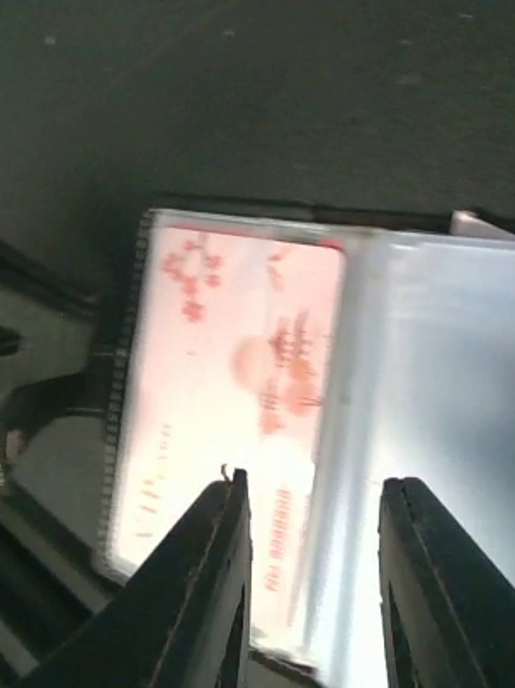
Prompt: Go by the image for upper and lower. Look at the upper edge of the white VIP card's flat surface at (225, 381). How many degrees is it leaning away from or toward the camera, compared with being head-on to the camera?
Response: 4 degrees toward

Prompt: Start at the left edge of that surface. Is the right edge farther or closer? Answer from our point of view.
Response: closer

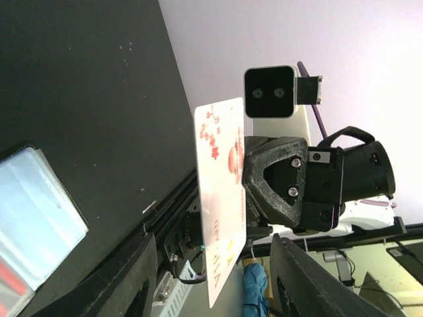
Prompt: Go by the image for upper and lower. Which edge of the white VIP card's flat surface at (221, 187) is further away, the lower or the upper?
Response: lower

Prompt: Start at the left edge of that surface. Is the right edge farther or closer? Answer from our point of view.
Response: farther

